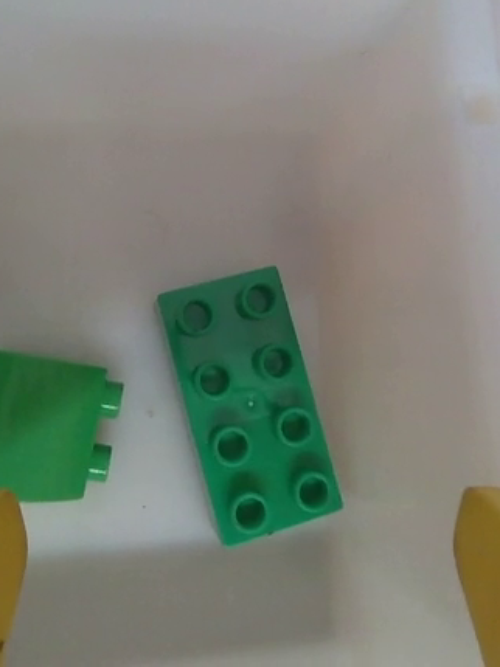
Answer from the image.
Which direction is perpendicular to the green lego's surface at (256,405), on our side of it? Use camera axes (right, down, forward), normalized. x=0.18, y=0.01, z=-0.98
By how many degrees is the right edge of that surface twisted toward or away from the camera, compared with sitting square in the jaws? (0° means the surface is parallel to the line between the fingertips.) Away from the camera by 9 deg.
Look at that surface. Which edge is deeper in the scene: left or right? The right edge.
